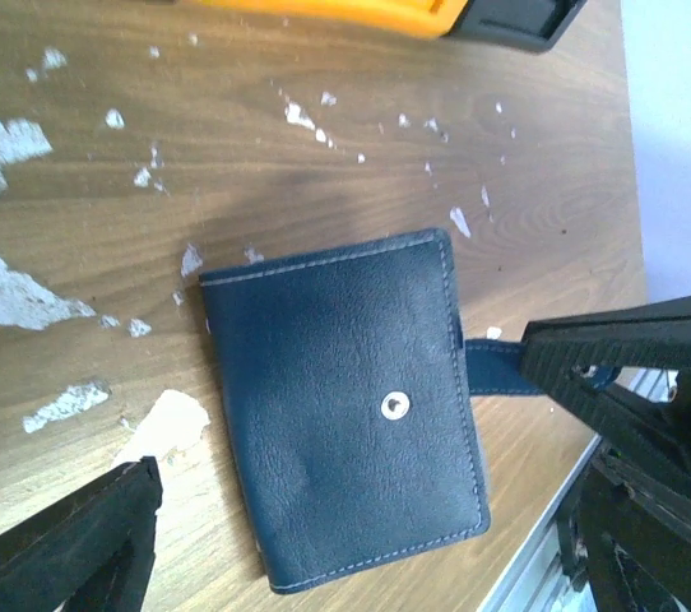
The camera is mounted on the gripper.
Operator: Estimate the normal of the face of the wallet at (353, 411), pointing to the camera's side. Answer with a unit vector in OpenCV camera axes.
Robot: [0.14, 0.14, -0.98]
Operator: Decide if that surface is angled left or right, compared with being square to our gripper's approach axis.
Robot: Right.
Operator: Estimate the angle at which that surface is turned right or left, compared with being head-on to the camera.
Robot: Right by 9°.
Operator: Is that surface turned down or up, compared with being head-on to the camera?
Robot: Down.
